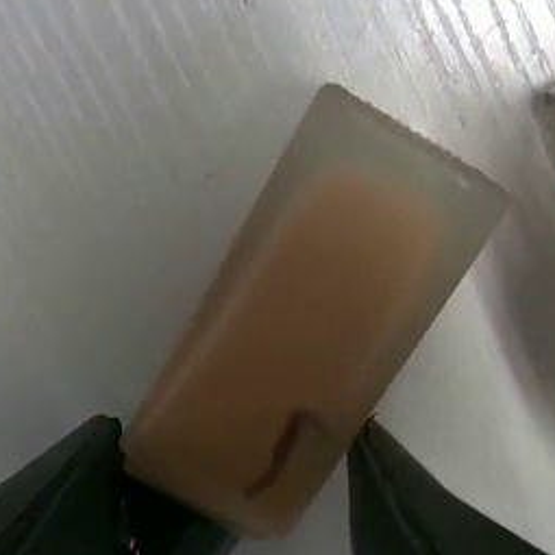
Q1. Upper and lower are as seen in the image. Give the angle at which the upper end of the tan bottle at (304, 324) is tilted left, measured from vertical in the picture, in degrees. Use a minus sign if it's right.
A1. -31

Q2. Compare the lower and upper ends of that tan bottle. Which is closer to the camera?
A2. the upper end

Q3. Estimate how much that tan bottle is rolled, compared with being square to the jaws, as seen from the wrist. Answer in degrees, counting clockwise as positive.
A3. 34

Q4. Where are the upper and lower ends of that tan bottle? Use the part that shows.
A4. (416, 134) and (193, 512)

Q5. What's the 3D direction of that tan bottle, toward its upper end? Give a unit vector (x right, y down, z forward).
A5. [0.49, -0.86, -0.16]

